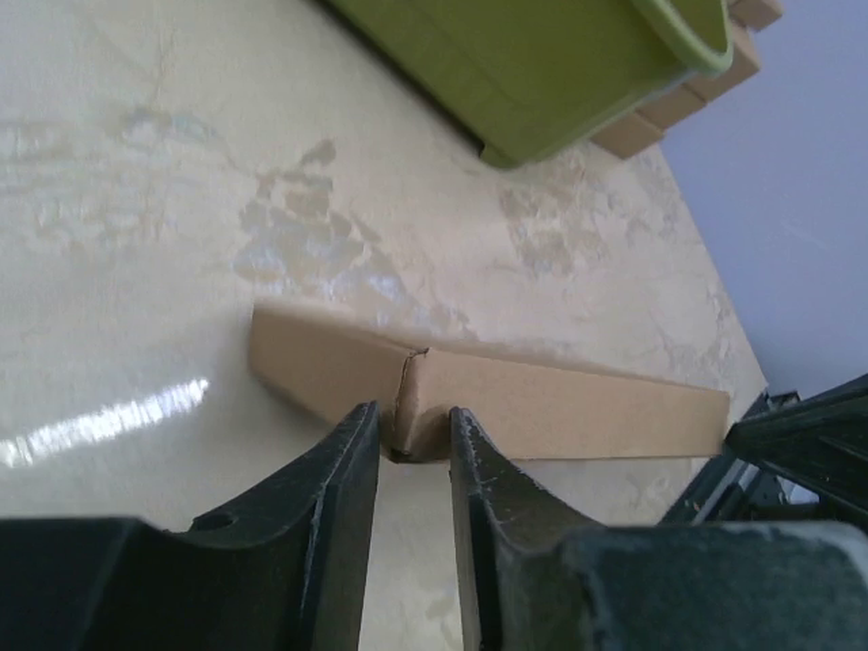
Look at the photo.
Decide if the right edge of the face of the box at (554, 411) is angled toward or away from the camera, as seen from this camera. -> away from the camera
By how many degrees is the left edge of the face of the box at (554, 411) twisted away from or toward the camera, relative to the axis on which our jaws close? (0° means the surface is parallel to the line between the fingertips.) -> toward the camera by 37 degrees
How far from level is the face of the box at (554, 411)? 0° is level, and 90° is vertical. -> 18 degrees
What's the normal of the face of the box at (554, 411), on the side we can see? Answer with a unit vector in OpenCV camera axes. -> [0.60, -0.01, -0.80]
